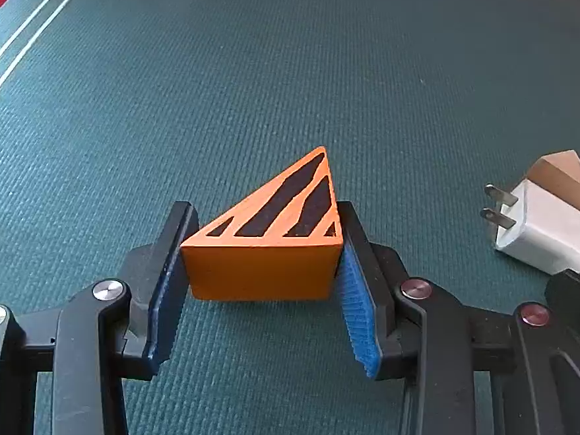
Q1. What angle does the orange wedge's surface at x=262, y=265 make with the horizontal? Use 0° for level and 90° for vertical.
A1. 74 degrees

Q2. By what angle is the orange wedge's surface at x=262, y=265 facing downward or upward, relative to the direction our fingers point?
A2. downward by 15 degrees

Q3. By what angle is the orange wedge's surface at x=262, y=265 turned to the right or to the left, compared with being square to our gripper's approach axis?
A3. to the right by 1 degree

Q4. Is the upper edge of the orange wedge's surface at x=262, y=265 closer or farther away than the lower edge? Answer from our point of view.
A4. closer

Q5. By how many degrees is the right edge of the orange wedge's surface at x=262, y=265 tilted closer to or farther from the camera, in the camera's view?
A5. farther from the camera by 2 degrees

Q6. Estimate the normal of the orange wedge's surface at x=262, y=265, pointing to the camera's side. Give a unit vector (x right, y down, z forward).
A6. (0.07, 0.72, -0.69)

